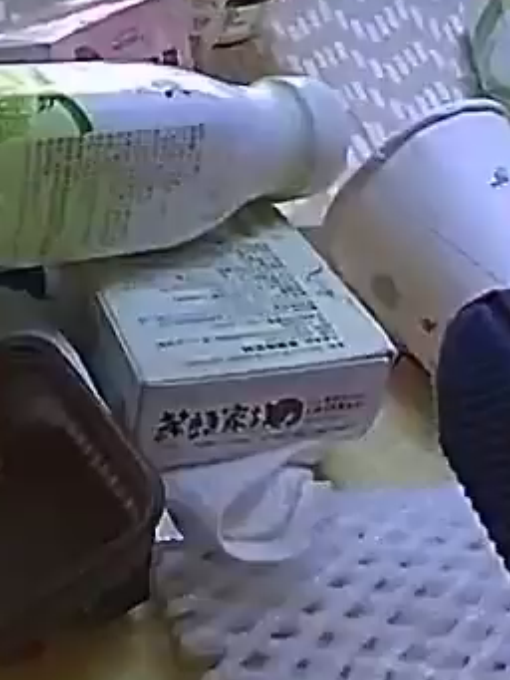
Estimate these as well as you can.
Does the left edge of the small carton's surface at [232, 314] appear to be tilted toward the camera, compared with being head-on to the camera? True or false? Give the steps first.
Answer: Normal (right, down, forward): (0.17, -0.80, -0.57)
Result: True
